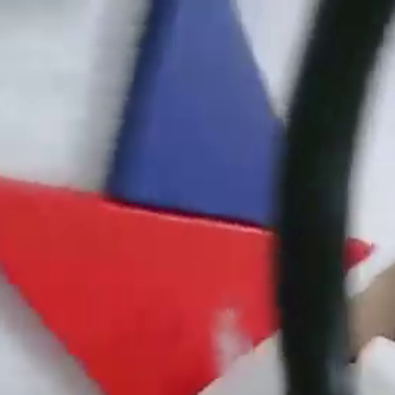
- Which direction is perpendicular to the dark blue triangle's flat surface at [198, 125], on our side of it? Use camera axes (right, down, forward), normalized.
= [0.43, 0.19, -0.88]
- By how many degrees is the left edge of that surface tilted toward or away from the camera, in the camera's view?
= Toward by 26 degrees
